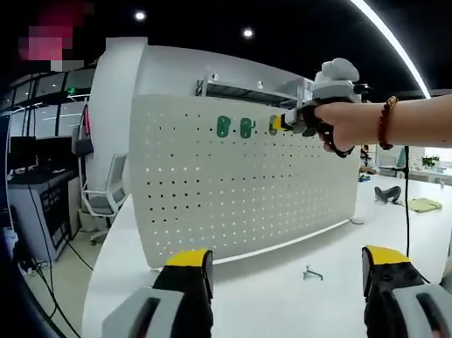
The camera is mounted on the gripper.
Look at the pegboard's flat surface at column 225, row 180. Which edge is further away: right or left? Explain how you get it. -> Normal (right, down, forward): [0.31, 0.13, -0.94]
Result: the right edge
